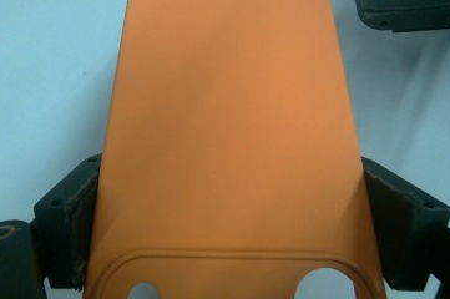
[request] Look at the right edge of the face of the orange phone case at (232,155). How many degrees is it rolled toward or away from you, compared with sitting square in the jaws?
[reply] Away by 2°
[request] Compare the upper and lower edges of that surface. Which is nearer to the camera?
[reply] Lower
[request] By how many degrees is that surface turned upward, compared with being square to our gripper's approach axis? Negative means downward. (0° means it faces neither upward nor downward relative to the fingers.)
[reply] 36
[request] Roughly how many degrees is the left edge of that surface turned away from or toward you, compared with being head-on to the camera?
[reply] Toward by 8°
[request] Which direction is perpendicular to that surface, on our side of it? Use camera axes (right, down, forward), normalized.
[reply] (0.11, -0.32, -0.94)
